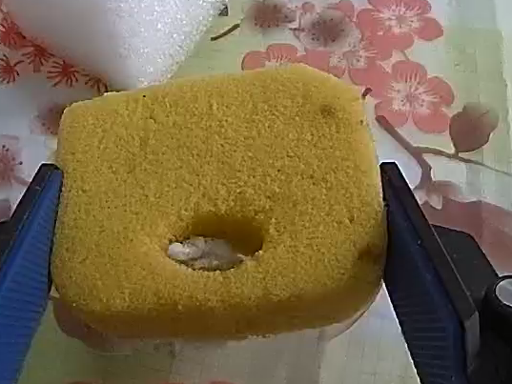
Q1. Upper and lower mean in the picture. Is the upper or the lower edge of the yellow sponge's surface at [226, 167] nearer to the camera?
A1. Lower.

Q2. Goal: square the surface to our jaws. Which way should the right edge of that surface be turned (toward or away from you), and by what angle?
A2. Turn it away from me by 5°.

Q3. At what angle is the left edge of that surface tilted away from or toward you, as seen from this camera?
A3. Away by 5°.

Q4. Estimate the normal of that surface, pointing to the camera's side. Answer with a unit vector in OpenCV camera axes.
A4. x=-0.04, y=-0.42, z=-0.91

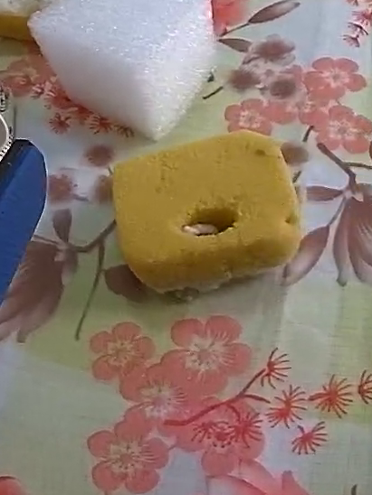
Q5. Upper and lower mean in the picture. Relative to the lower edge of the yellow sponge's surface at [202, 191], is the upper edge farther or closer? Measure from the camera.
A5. Farther.

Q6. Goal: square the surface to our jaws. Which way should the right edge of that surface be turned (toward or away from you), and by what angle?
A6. Turn it away from me by 5°.

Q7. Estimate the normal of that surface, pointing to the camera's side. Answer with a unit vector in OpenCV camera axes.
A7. x=-0.12, y=-0.45, z=-0.88

